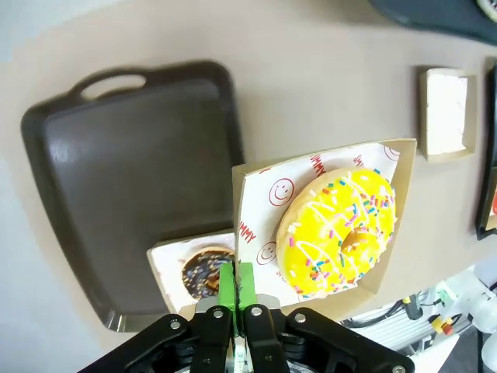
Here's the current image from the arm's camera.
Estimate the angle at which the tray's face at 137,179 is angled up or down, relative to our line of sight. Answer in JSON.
{"direction": "down", "degrees": 19}
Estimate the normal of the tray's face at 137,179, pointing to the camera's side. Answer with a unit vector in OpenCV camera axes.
x=0.16, y=0.35, z=-0.92
